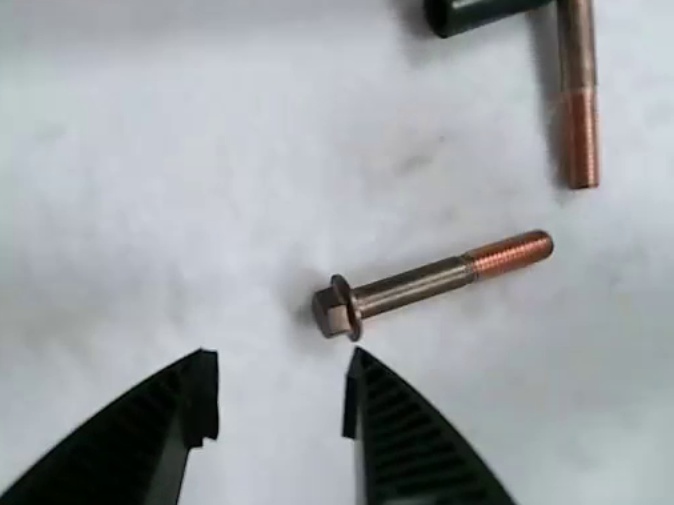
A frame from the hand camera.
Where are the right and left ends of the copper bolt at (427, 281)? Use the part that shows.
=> (551, 239) and (315, 319)
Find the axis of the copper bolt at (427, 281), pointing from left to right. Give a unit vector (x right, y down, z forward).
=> (0.91, -0.29, 0.30)
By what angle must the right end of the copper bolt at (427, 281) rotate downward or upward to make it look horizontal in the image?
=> Turn it down by 19 degrees.
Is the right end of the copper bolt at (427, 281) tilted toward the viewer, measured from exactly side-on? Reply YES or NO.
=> NO
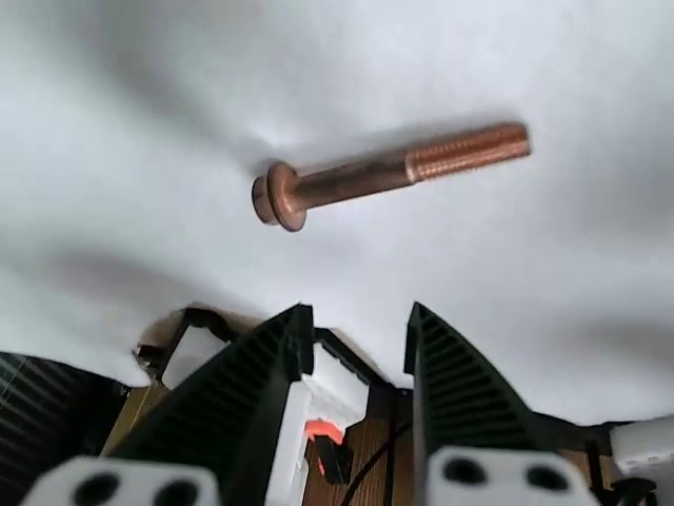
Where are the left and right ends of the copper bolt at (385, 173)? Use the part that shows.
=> (254, 206) and (527, 137)
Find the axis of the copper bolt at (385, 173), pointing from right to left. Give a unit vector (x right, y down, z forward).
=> (-0.91, 0.18, 0.37)
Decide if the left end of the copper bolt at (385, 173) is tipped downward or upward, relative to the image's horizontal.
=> Down.
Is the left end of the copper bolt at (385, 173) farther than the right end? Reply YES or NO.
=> YES
